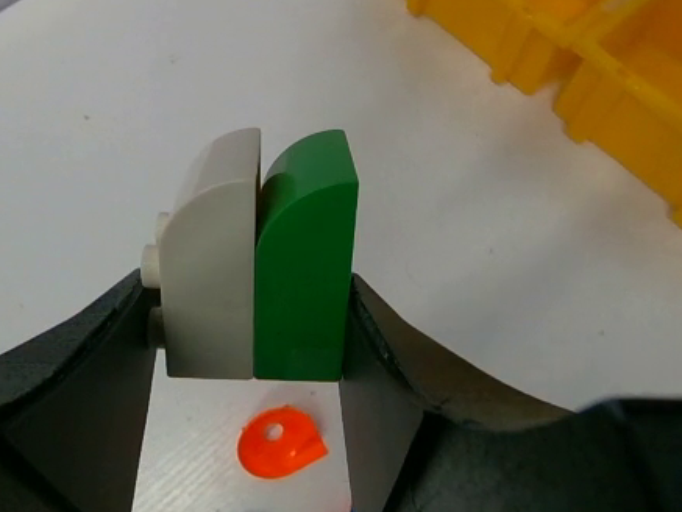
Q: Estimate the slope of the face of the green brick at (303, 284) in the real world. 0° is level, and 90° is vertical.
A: 47 degrees
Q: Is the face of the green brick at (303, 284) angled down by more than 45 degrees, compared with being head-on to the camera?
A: no
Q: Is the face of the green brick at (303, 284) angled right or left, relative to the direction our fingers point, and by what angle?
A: 0 degrees
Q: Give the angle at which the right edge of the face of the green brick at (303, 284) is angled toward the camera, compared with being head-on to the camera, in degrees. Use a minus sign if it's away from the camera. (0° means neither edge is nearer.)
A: -3
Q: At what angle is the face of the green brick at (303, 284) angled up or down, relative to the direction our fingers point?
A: up by 27 degrees
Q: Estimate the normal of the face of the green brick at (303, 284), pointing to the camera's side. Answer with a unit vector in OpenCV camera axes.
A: (0.10, 0.47, -0.88)
